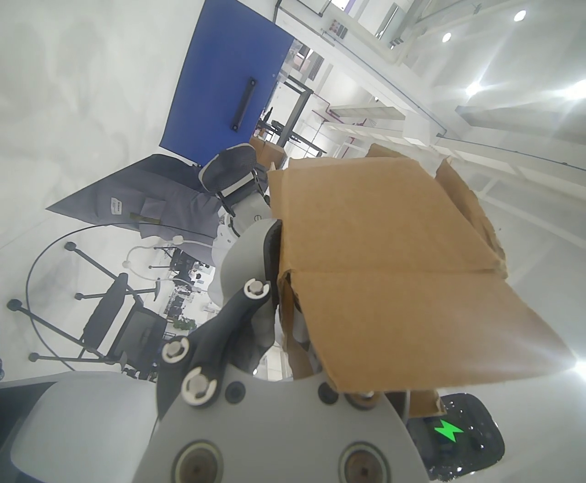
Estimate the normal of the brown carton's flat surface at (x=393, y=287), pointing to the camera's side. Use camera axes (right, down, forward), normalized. [0.04, -0.65, -0.76]
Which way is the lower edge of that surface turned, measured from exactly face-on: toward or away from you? toward me
